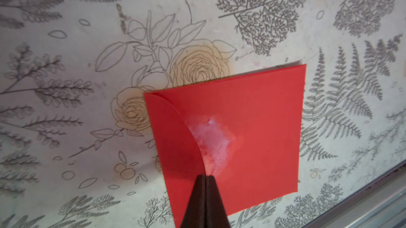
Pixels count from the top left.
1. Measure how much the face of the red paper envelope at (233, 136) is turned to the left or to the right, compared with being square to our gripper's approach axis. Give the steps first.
Normal (right, down, forward): (0.20, 0.38, -0.90)
Fingers: (0.04, -0.57, 0.82)
Result: 14° right
